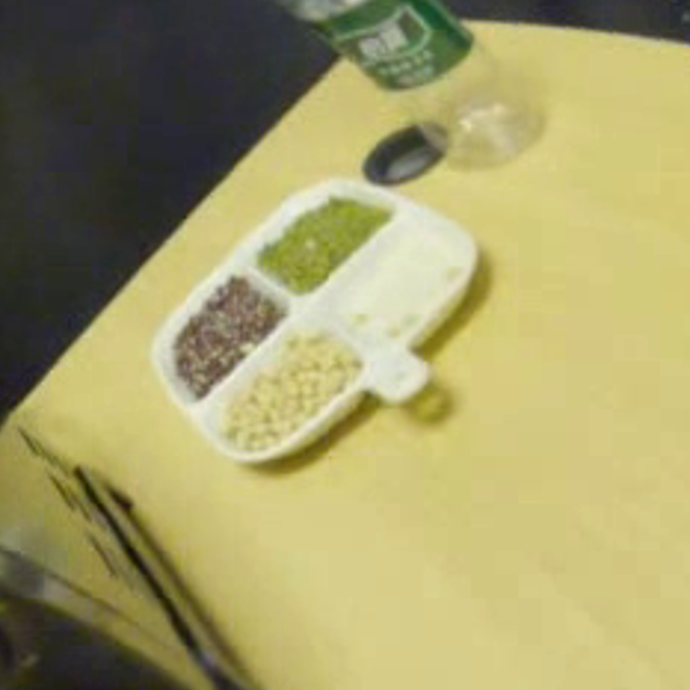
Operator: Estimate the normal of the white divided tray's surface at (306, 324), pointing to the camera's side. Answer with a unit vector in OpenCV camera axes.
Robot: [-0.55, -0.56, -0.62]
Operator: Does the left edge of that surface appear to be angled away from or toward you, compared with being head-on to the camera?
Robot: away
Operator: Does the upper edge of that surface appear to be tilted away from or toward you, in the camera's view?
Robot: away
